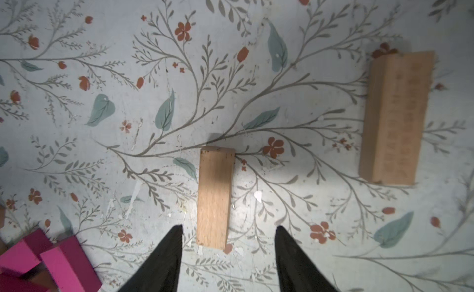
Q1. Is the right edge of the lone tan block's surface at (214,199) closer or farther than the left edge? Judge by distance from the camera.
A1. Closer

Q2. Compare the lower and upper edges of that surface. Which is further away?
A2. The lower edge

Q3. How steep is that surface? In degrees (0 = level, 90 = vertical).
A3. 1 degree

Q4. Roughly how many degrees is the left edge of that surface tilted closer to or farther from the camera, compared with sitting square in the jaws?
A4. 7 degrees farther from the camera

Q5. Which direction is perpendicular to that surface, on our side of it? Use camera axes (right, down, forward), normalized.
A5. (-0.09, 0.20, -0.98)

